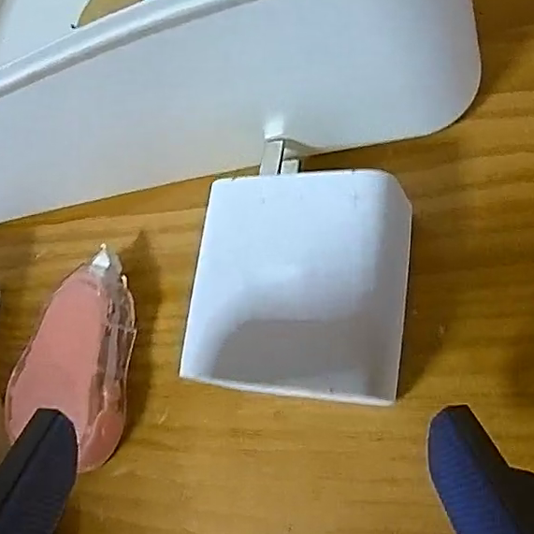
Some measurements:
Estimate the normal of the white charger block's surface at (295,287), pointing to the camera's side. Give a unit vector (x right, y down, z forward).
[-0.43, -0.22, -0.87]

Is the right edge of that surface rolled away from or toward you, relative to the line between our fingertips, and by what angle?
27 degrees toward me

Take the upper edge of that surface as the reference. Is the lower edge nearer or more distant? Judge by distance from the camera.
nearer

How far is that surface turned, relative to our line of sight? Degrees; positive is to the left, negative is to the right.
23

